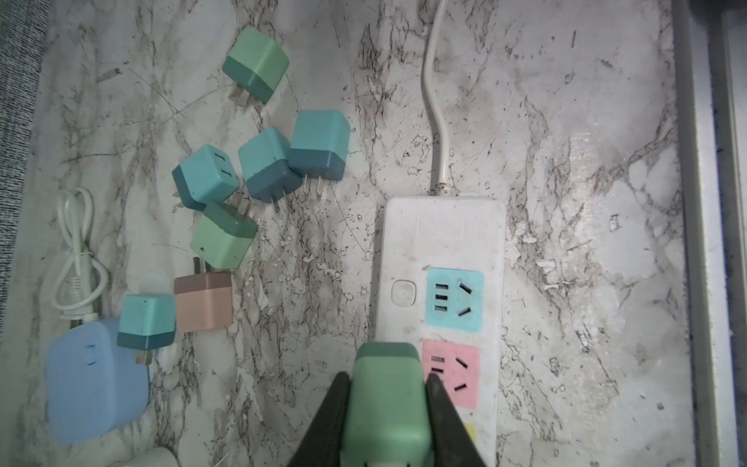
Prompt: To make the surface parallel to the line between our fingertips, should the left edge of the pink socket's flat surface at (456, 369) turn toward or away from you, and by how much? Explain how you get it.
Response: Normal (right, down, forward): x=-0.30, y=-0.11, z=-0.95
Line between the fingertips: x=1.00, y=0.00, z=-0.03
Result: turn it 15° toward me

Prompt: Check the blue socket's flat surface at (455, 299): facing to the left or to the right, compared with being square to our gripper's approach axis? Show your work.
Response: Normal (right, down, forward): x=-0.30, y=-0.11, z=-0.95
Fingers: x=0.03, y=-0.43, z=0.90
Result: to the left

